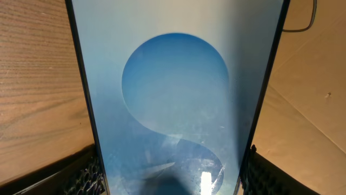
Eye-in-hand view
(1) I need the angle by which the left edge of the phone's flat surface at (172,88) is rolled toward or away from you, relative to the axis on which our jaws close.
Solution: 2° toward
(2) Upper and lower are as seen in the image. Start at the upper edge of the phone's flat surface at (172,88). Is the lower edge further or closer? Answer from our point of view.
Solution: Further
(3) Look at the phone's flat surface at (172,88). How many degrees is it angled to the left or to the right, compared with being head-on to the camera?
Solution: 1° right
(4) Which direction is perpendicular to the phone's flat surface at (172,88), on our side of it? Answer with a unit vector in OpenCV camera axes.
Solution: (0.02, 0.39, -0.92)
